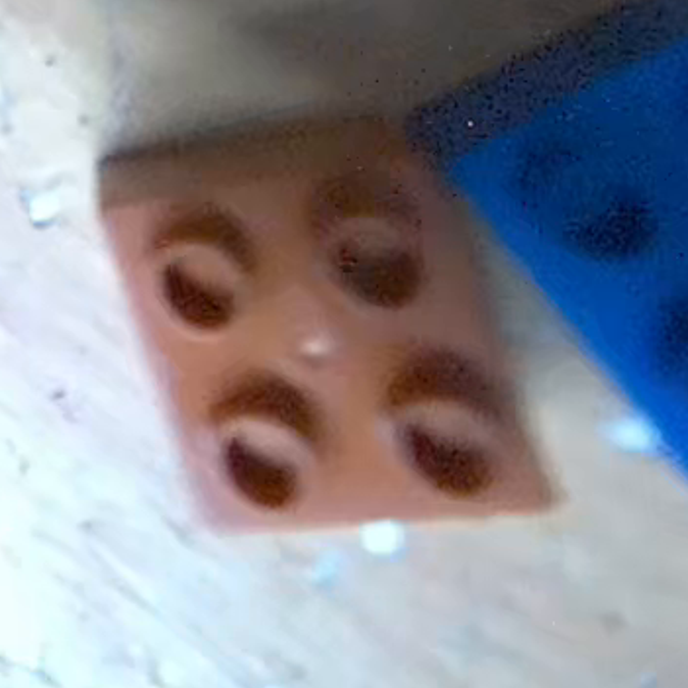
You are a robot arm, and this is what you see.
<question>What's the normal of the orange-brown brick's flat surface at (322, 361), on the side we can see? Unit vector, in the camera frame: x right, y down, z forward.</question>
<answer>x=0.13, y=0.29, z=-0.95</answer>
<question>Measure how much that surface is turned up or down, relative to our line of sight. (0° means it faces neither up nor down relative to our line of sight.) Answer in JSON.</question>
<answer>{"direction": "down", "degrees": 17}</answer>
